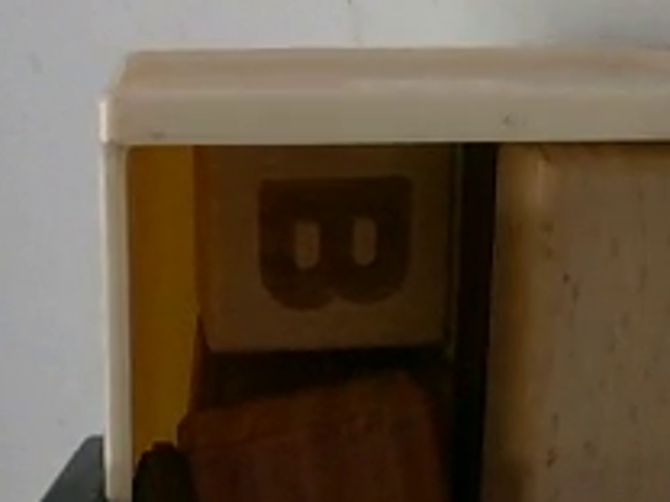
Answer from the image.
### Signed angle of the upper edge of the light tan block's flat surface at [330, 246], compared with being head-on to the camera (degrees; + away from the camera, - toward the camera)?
-6

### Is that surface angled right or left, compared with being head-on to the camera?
right

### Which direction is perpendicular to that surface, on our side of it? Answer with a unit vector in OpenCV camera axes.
x=0.15, y=0.10, z=-0.98

